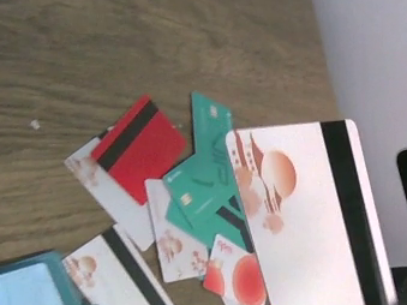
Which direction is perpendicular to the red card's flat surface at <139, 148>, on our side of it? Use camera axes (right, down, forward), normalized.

x=0.71, y=-0.26, z=-0.65

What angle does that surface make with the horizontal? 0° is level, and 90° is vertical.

0°.

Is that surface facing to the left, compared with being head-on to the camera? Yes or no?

No.

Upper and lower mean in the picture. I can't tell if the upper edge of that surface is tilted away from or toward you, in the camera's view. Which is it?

Away.

